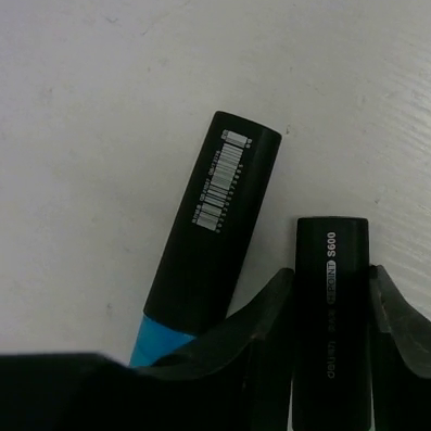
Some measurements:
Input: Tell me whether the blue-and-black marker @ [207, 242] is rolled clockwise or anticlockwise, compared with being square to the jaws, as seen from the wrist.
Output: Clockwise
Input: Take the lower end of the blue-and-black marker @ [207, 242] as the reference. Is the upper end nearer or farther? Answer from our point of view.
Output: Nearer
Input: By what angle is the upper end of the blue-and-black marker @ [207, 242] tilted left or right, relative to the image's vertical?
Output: 20 degrees right
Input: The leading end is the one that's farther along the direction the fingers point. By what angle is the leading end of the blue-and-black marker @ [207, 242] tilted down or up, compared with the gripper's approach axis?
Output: 42 degrees up
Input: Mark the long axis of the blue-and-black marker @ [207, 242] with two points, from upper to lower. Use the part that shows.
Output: [251, 121] and [160, 372]
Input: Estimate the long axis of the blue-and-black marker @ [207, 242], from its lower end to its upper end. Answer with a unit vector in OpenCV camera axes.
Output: [0.33, -0.94, -0.13]
